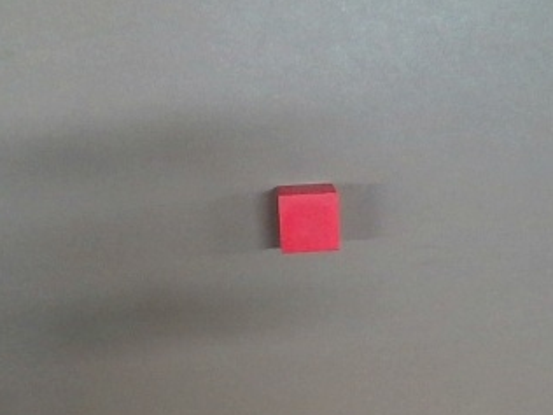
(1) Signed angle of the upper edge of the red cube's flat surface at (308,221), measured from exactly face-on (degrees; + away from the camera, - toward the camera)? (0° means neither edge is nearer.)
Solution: -7
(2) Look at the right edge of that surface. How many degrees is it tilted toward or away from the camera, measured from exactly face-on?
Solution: 3 deg away from the camera.
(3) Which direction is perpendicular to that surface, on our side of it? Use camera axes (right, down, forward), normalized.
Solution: [0.01, 0.09, -1.00]
